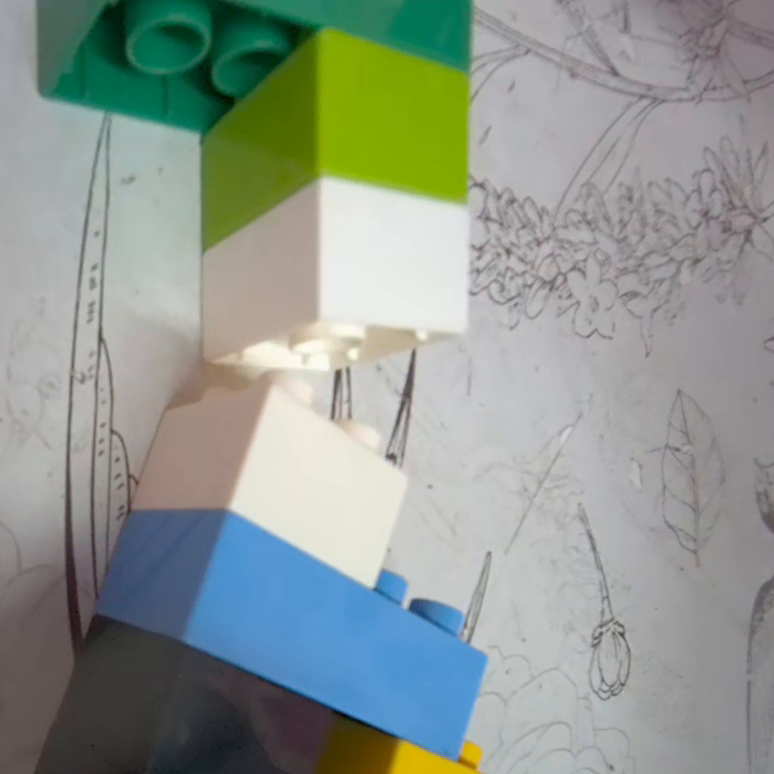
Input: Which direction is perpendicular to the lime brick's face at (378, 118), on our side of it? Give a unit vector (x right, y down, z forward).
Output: x=0.71, y=-0.11, z=-0.69
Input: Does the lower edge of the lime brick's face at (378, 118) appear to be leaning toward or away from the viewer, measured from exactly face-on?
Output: Toward.
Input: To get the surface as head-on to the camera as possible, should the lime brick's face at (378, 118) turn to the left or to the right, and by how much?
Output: Turn it left by 46°.
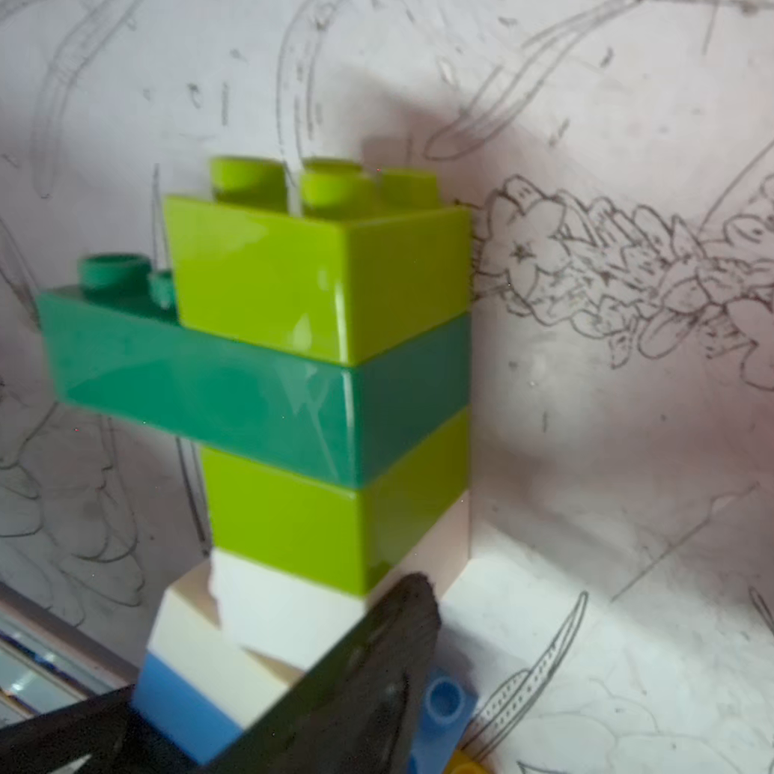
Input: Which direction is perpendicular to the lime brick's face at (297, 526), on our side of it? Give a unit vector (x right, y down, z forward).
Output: x=-0.62, y=0.36, z=-0.70
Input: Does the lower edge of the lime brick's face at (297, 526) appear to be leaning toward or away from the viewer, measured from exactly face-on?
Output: Away.
